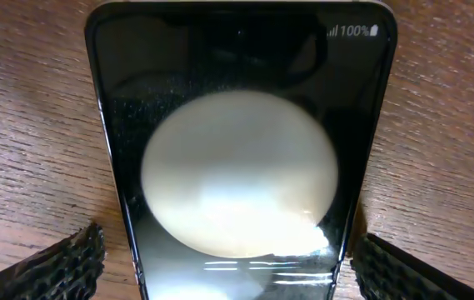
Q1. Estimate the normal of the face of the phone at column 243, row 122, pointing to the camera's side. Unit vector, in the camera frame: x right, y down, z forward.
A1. (0.02, 0.38, -0.93)

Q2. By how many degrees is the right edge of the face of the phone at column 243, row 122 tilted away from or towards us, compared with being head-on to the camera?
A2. away by 3°

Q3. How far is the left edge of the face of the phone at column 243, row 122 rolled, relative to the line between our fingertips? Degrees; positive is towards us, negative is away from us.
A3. 1

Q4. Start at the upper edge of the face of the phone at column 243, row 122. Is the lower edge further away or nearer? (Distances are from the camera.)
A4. further away

